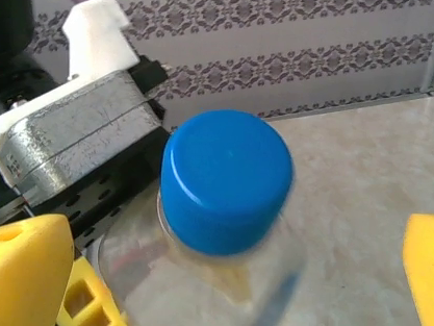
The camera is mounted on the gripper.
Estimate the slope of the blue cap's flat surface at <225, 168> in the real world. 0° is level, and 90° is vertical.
20°
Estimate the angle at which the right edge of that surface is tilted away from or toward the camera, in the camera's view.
away by 7°
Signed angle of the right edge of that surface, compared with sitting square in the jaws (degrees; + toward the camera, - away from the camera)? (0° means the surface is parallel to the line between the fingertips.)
-8
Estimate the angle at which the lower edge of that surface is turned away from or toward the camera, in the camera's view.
toward by 27°
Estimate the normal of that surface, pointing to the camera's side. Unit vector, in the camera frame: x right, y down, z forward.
[0.09, -0.46, -0.88]
